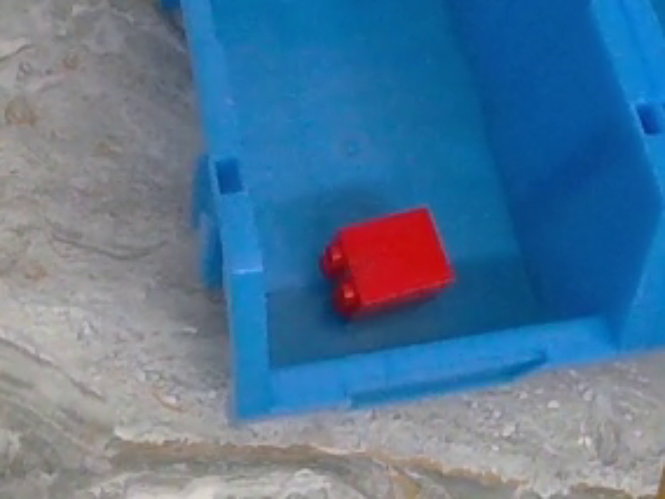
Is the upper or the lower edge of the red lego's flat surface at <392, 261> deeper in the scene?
The upper edge.
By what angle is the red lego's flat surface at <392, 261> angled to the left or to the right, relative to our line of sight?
To the right by 13°.
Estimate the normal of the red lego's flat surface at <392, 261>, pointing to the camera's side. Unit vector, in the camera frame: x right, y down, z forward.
(0.16, -0.28, -0.95)
